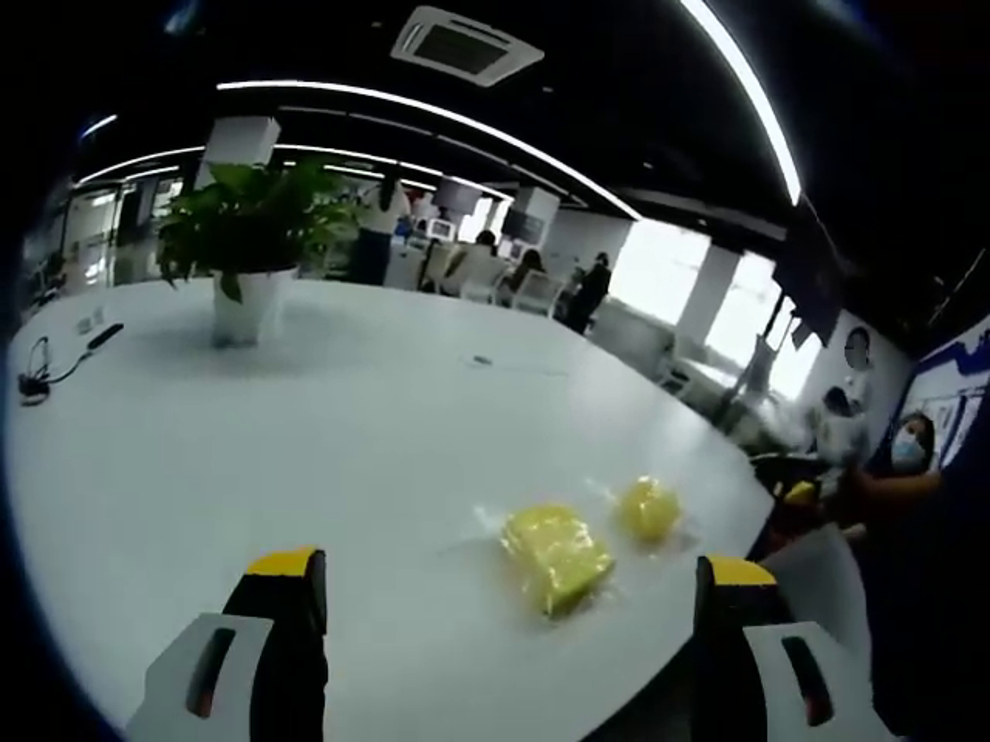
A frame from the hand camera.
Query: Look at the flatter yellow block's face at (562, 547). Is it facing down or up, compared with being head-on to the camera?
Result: up
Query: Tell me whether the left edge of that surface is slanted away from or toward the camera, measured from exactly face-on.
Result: toward
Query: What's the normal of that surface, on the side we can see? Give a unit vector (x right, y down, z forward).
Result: x=0.30, y=-0.87, z=-0.40
